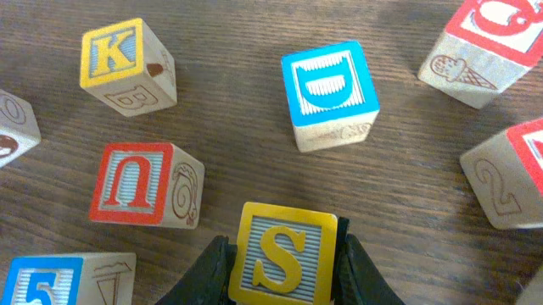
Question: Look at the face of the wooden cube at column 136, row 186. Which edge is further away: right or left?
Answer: the left edge

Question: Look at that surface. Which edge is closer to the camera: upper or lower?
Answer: the lower edge

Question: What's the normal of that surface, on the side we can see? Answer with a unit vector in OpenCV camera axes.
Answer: x=-0.14, y=-0.29, z=-0.95

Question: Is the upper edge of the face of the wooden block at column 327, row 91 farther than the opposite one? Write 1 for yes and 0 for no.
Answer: 1

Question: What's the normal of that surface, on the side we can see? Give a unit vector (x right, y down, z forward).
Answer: x=-0.16, y=-0.28, z=-0.95

